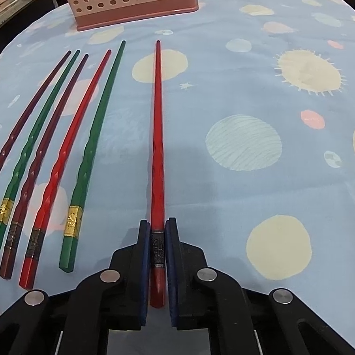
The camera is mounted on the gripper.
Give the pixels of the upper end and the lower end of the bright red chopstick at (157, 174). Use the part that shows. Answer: (158, 40) and (157, 308)
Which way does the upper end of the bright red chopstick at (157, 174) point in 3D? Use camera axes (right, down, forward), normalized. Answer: (-0.04, -0.84, 0.54)
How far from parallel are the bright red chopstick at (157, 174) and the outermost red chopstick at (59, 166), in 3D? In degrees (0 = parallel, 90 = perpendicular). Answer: 7°
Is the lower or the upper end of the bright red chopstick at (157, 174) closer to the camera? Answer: Lower
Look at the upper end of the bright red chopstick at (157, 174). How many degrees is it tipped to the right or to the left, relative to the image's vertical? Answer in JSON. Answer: {"direction": "none", "degrees": 0}
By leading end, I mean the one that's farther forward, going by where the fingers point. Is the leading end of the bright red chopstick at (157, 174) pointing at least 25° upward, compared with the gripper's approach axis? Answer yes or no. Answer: Yes
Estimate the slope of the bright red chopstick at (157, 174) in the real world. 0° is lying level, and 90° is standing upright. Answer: 1°
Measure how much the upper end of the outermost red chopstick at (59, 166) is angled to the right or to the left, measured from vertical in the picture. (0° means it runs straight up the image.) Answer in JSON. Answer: {"direction": "right", "degrees": 19}
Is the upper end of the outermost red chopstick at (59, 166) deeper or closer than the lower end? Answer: Deeper
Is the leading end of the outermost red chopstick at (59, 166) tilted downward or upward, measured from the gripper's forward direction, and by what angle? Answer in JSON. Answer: {"direction": "up", "degrees": 43}
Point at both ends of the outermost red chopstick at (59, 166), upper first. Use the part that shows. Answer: (110, 49) and (25, 289)
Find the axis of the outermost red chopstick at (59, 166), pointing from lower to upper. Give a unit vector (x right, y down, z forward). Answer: (0.07, -0.86, 0.50)
